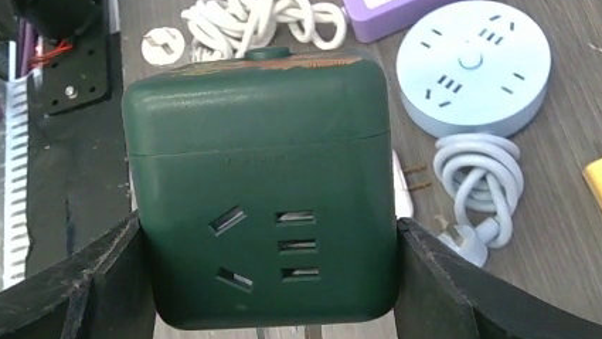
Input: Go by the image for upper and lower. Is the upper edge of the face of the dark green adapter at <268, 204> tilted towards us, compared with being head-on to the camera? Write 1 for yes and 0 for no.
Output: 1
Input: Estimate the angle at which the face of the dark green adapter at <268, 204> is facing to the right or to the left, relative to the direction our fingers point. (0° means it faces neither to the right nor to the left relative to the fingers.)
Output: 4° left
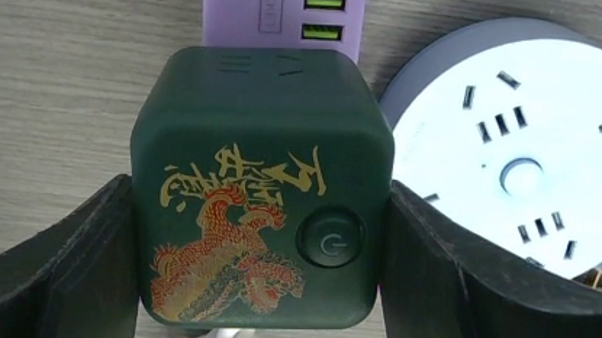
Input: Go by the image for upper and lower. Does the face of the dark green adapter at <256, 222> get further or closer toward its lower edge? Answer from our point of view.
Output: further
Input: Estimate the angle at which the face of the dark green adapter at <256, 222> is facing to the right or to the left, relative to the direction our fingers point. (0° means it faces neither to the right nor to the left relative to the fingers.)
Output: 1° right
